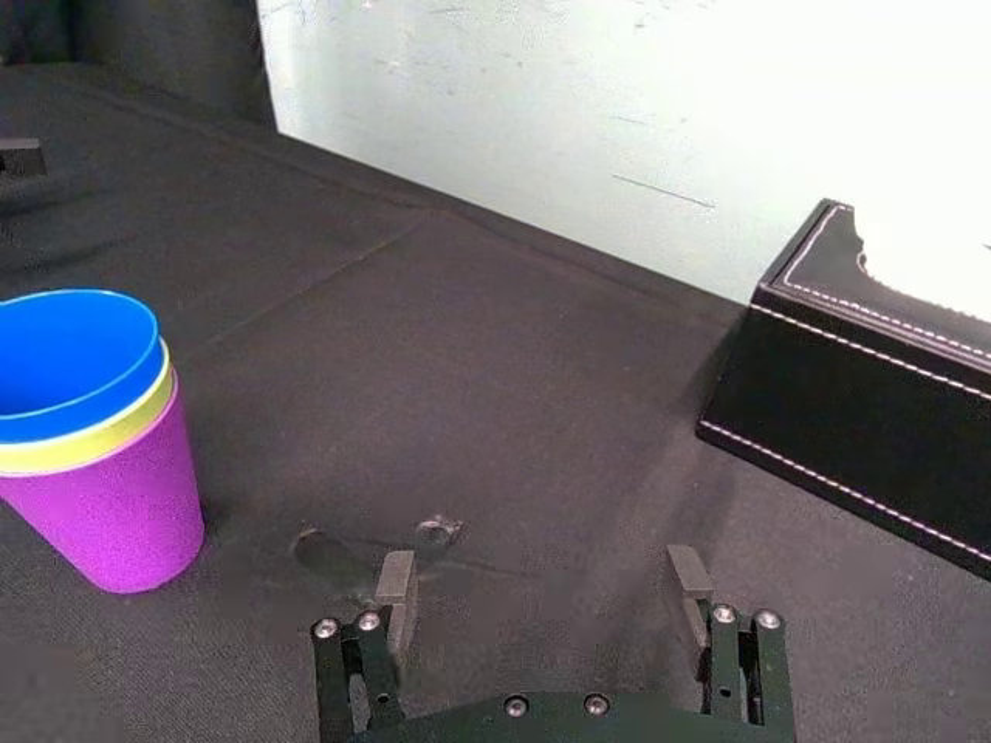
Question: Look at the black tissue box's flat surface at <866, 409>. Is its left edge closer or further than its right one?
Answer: further

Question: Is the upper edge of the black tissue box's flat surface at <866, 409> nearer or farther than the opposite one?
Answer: nearer

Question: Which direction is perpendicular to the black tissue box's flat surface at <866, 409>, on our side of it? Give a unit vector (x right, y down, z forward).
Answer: [-0.58, 0.52, -0.63]

